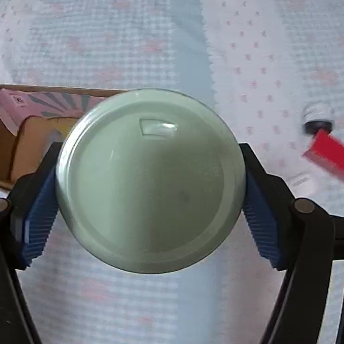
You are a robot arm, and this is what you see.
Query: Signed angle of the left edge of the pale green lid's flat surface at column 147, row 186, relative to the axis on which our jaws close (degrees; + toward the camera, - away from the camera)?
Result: -1
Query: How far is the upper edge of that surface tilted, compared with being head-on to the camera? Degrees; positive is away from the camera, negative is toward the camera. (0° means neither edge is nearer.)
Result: -5
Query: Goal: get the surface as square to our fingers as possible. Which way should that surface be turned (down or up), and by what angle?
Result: Turn it 33° down
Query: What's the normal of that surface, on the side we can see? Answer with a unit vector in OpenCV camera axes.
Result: x=0.07, y=0.03, z=-1.00
